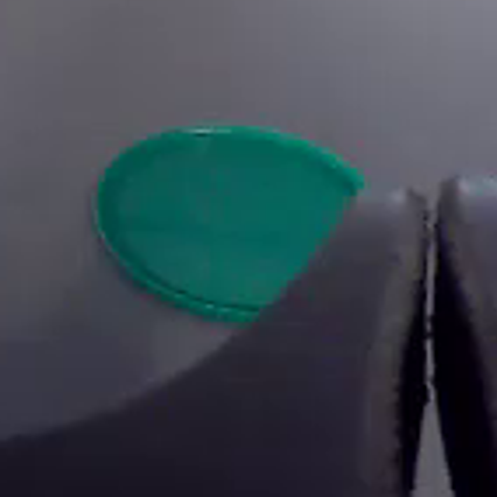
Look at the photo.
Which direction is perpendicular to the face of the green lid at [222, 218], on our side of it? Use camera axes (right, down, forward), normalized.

x=-0.03, y=-0.62, z=-0.78

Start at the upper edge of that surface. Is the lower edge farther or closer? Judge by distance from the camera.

closer

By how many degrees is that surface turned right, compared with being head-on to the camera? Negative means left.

-3

